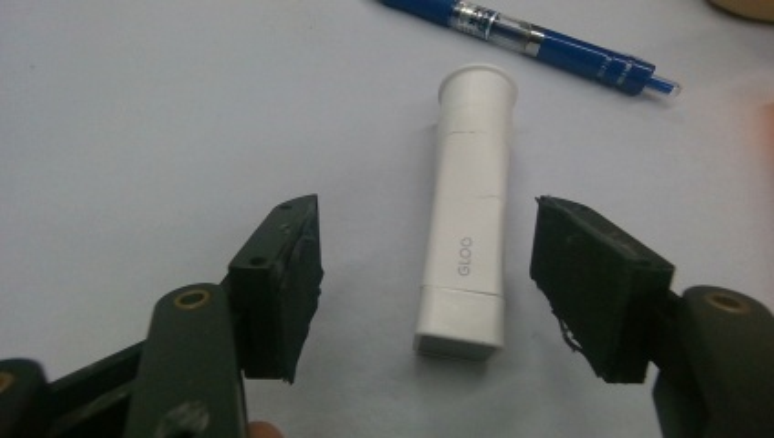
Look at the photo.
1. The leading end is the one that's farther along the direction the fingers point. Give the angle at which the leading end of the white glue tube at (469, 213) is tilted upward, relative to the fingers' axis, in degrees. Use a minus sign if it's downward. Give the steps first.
Ends: upper (484, 64); lower (454, 358)
Axis, lower to upper (right, down, forward): x=0.19, y=-0.84, z=0.51
Fingers: x=0.00, y=-0.30, z=0.95
Result: 42
